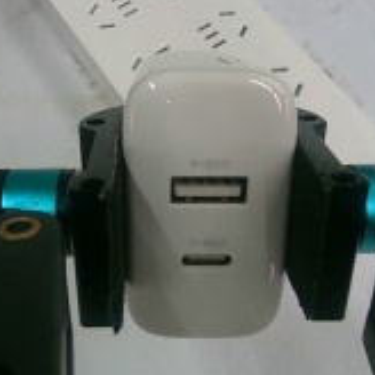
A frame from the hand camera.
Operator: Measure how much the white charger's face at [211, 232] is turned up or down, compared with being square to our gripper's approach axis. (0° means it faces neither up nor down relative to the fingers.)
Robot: Up by 2 degrees.
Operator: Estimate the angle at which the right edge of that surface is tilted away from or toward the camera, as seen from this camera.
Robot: Away from the camera by 5 degrees.
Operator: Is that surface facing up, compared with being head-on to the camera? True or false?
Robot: False.
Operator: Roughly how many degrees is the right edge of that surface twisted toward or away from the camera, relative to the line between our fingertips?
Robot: Toward the camera by 2 degrees.
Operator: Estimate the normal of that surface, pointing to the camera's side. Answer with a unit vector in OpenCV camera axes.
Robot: [0.03, 0.29, -0.96]
